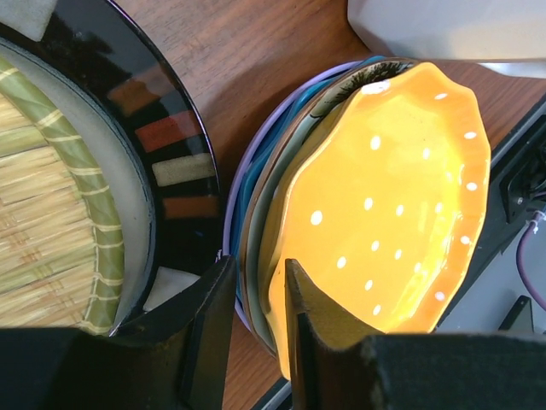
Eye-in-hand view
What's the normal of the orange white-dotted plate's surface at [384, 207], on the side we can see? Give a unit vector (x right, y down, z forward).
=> x=0.54, y=0.27, z=-0.80
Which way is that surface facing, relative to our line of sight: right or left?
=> right
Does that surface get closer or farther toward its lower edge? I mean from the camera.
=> farther
